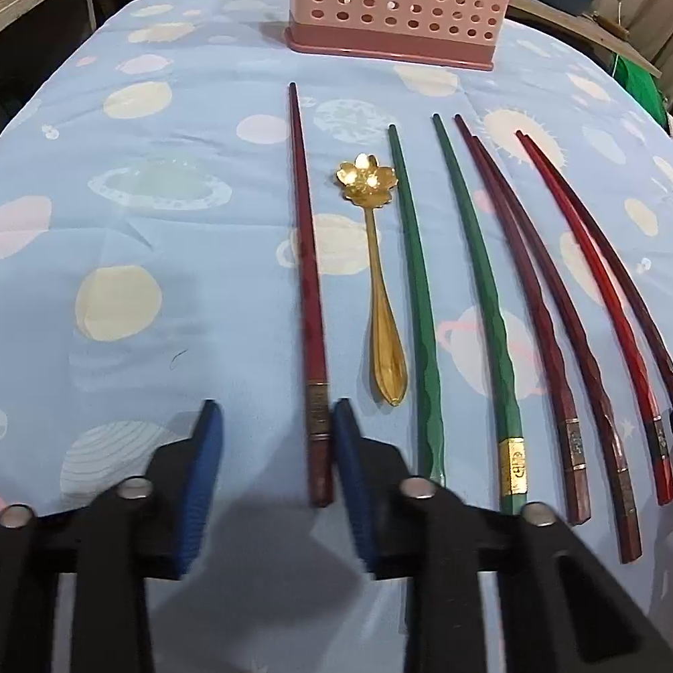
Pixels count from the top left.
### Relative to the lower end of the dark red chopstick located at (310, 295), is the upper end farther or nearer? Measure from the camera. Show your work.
Ends: upper (292, 83); lower (322, 507)
Axis, lower to upper (right, down, forward): x=-0.09, y=-0.88, z=0.47
Result: farther

